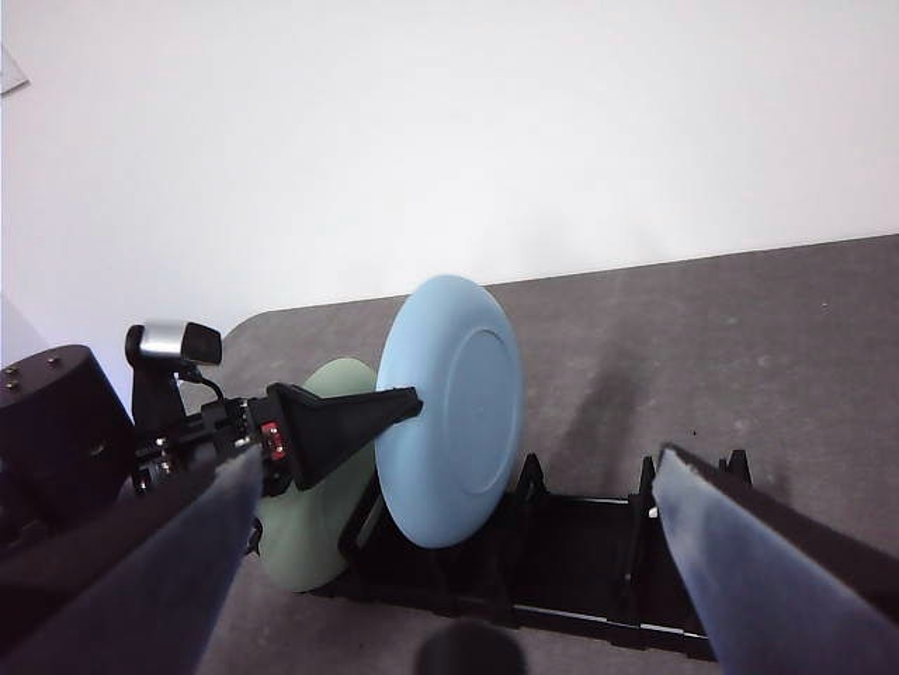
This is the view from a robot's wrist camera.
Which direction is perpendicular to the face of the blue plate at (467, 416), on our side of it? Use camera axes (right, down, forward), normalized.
x=0.85, y=0.01, z=-0.53

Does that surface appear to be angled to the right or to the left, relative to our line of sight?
to the right

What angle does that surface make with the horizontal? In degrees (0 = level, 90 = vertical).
88°

